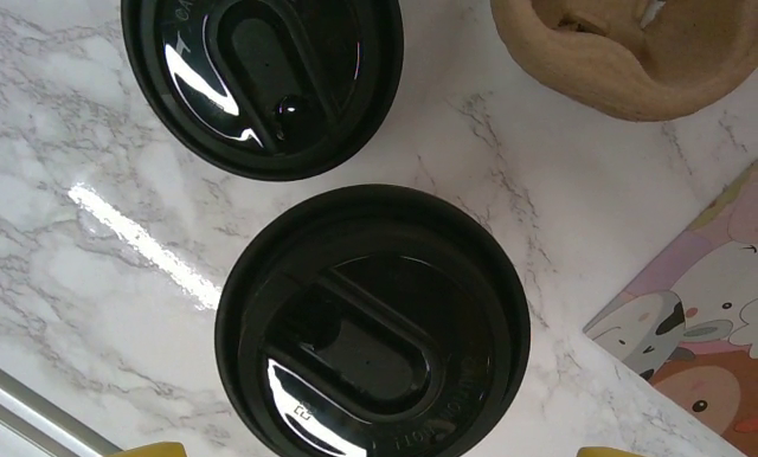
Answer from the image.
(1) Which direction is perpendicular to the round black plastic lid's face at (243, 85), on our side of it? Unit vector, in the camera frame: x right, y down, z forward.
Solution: x=0.04, y=0.40, z=-0.92
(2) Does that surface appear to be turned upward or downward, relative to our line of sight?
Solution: down
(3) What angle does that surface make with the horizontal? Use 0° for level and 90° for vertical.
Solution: 16 deg
